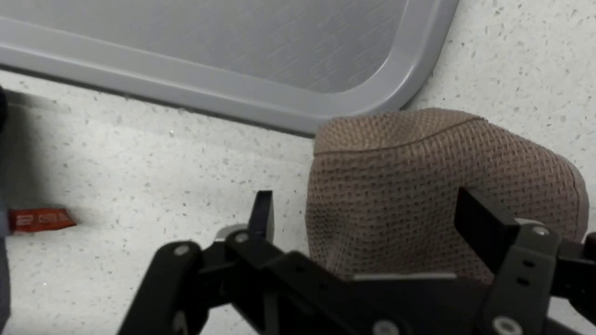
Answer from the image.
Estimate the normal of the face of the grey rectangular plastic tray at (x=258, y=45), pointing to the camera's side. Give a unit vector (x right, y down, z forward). [0.03, 0.35, -0.94]
